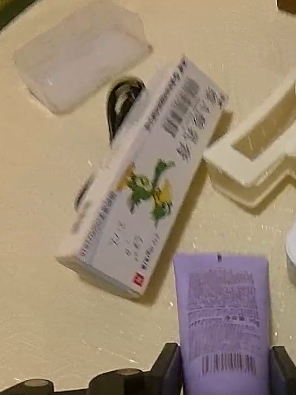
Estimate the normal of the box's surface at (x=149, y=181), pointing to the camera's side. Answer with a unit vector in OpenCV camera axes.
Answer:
x=0.49, y=-0.18, z=-0.85
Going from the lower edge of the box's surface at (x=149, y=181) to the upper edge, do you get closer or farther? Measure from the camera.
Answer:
farther
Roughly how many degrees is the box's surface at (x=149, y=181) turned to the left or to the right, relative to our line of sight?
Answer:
31° right
